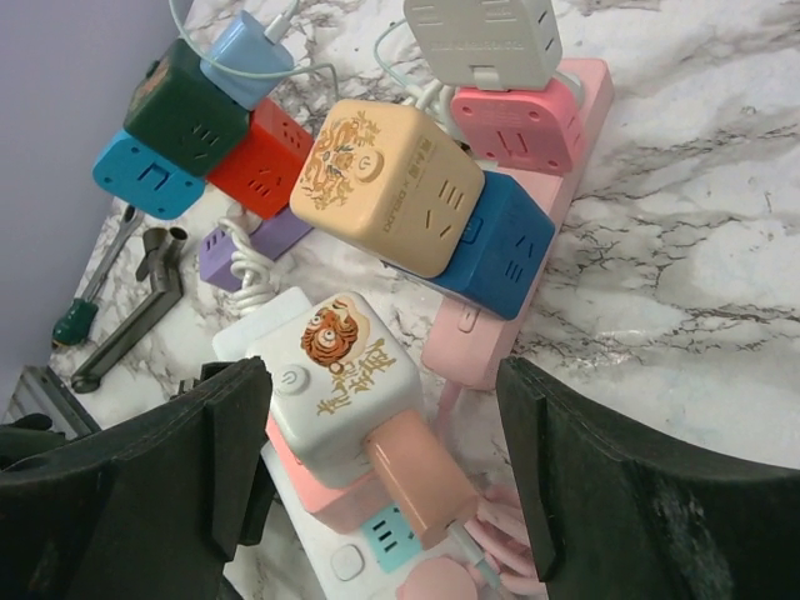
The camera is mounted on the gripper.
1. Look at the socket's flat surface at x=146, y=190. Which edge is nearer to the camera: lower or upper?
upper
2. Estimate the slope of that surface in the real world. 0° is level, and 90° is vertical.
77 degrees
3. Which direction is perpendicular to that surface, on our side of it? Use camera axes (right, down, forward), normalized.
(0.18, 0.76, -0.63)
